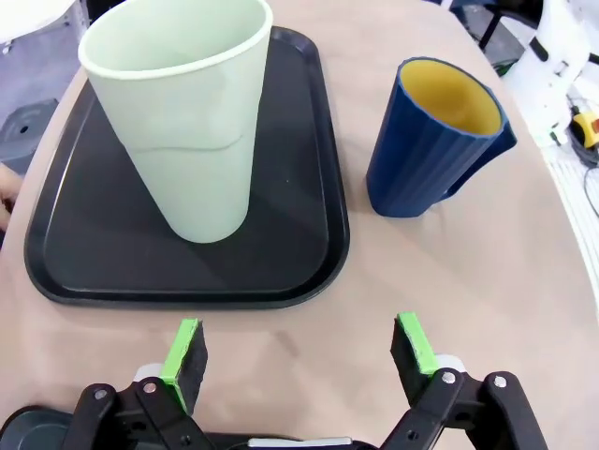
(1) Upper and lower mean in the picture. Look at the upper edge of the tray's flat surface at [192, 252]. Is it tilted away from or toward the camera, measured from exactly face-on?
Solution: Away.
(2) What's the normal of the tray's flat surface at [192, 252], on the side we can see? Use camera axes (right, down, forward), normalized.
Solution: [0.09, -0.47, -0.88]
